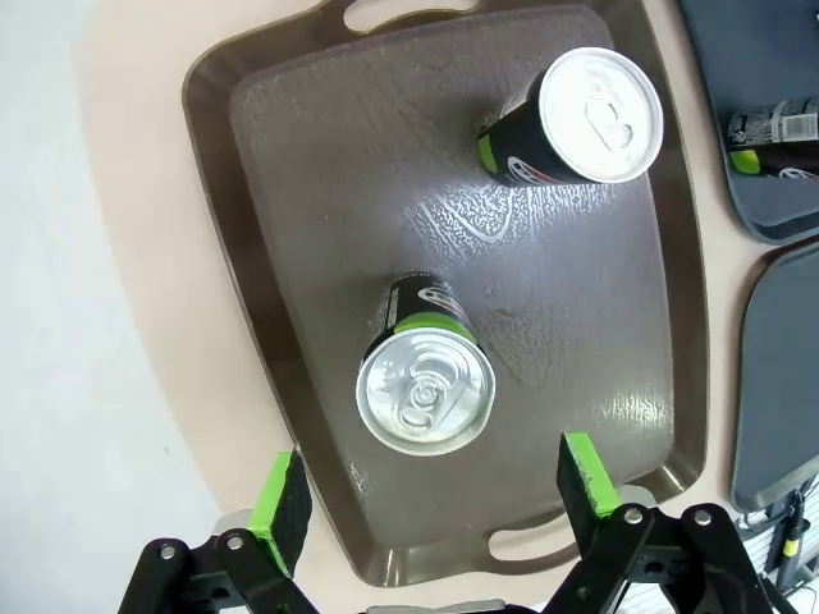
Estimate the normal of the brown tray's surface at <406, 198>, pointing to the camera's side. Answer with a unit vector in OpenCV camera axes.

x=0.05, y=0.24, z=-0.97

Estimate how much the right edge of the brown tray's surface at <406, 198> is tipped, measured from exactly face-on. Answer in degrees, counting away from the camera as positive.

3

